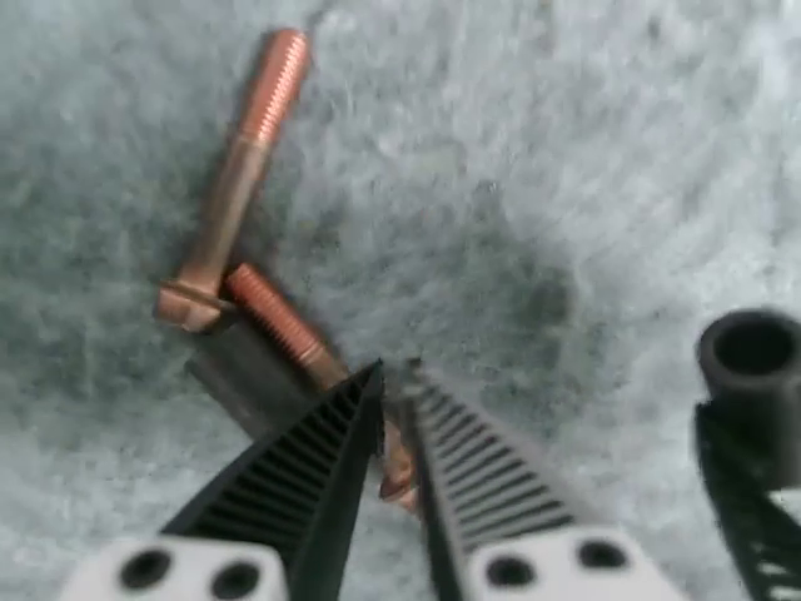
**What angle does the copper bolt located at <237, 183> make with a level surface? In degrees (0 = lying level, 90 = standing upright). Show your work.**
Ends: upper <296, 30>; lower <181, 328>
Axis, lower to upper (right, down, forward): (0.31, -0.94, 0.15)
Up: (0.18, 0.00, -0.98)
Result: 6 degrees

